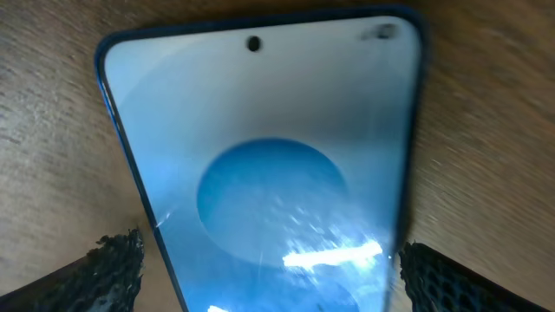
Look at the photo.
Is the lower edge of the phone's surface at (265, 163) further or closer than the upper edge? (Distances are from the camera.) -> Further
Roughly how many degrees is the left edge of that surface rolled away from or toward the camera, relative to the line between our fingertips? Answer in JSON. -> {"direction": "toward", "degrees": 1}
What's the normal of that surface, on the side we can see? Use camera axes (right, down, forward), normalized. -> [0.01, 0.40, -0.91]
